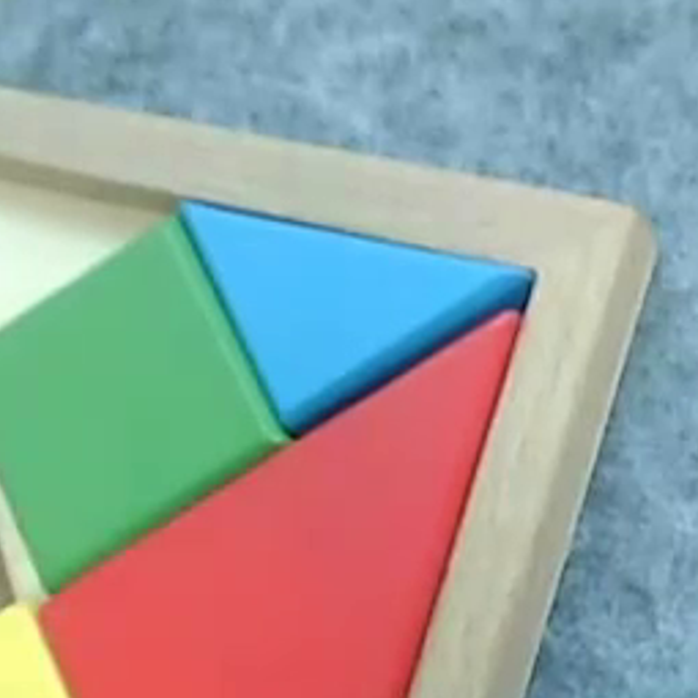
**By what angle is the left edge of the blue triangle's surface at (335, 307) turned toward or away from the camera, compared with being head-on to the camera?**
32° away from the camera.

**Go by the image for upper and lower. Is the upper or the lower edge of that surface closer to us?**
The lower edge.

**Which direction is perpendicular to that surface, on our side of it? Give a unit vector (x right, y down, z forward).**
[-0.49, -0.37, -0.79]

